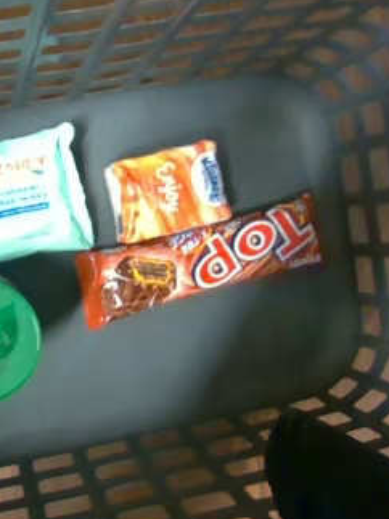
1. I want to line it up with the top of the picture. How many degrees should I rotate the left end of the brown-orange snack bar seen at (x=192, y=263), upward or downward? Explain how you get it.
Ends: left (x=79, y=294); right (x=320, y=226)
Result: turn it upward by 16°
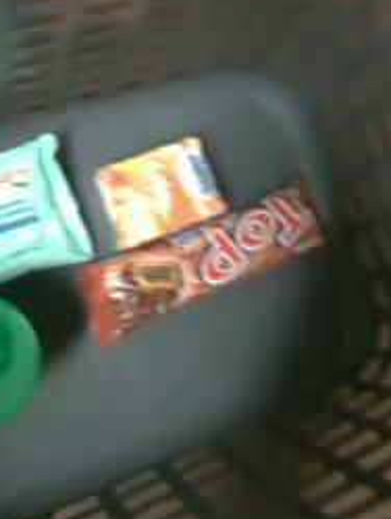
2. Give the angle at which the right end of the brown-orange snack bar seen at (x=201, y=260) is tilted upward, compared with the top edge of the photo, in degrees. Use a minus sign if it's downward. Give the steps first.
Ends: right (x=318, y=210); left (x=83, y=310)
Result: 23
